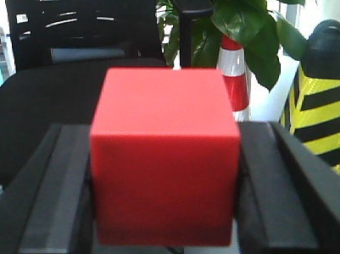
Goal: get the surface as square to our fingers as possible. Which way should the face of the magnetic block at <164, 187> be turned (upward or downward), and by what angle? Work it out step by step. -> Normal (right, down, forward): [0.02, 0.60, -0.80]
Fingers: [-0.03, -0.55, 0.83]
Result: turn it up by 3 degrees
